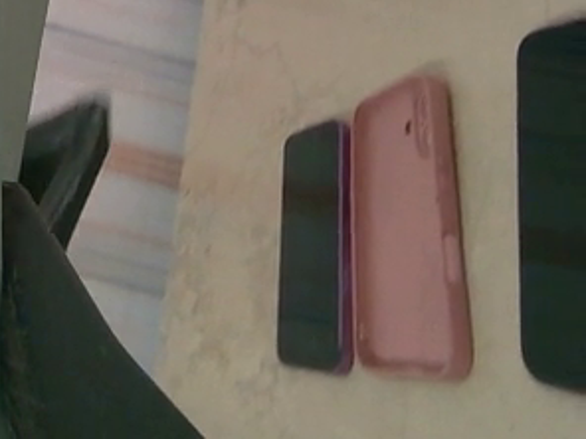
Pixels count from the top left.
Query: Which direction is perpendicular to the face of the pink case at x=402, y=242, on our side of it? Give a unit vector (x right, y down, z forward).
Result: [-0.87, -0.16, -0.47]
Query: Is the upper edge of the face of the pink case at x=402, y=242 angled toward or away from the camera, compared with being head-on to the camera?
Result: Away.
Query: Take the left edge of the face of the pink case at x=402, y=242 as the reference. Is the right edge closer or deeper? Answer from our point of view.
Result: Closer.
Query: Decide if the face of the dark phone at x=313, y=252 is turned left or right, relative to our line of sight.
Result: Left.
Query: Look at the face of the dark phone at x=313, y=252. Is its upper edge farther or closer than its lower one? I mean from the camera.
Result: Farther.
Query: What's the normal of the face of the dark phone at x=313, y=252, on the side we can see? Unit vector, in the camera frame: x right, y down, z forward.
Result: [-0.86, -0.16, -0.48]
